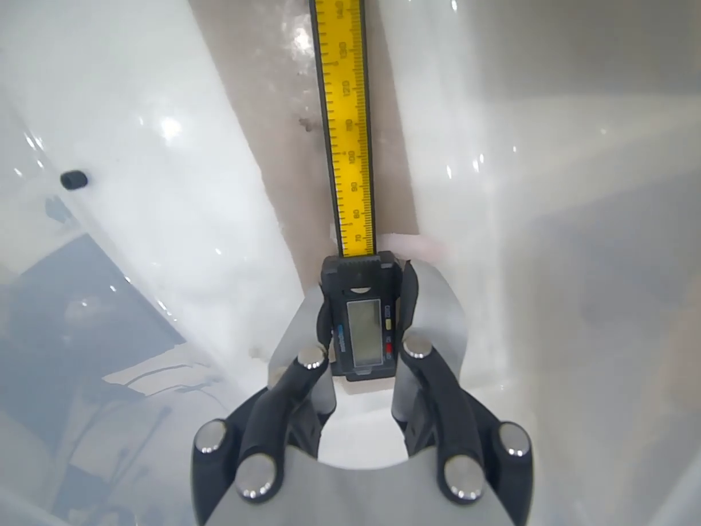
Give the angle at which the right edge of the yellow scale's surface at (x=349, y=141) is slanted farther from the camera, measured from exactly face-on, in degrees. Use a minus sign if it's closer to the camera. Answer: 4
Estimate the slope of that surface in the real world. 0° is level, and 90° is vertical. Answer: 8°
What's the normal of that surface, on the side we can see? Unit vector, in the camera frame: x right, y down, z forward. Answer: [0.07, 0.45, -0.89]
